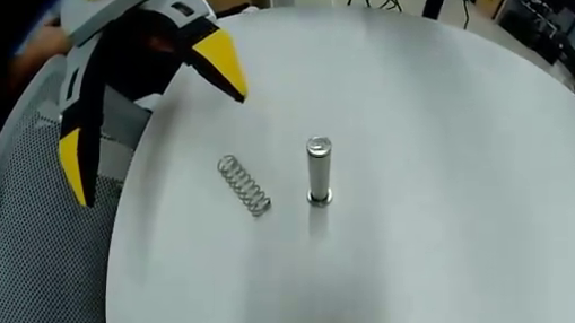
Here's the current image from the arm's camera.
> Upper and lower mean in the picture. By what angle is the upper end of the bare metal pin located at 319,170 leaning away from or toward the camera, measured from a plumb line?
Toward the camera by 1 degree
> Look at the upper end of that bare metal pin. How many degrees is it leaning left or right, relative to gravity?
0 degrees
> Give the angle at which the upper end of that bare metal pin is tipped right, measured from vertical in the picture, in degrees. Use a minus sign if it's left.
-1
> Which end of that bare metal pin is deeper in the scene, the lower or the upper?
The lower end
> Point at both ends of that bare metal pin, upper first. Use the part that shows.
319,137 and 320,205
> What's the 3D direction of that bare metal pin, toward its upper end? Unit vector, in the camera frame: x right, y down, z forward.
(-0.13, -0.55, -0.82)
